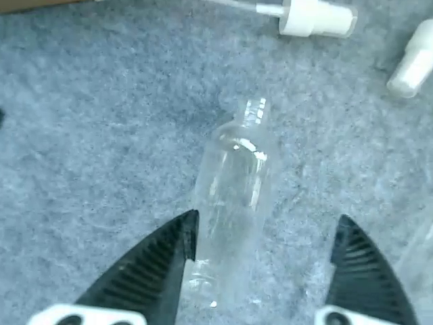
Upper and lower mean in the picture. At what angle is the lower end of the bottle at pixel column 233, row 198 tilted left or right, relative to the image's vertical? 9 degrees left
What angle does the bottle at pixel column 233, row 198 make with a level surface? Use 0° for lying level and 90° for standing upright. 0 degrees
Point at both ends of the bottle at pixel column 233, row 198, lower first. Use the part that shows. column 216, row 309 and column 249, row 96
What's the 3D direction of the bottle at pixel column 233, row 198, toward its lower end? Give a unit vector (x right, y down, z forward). (-0.16, 0.99, -0.01)
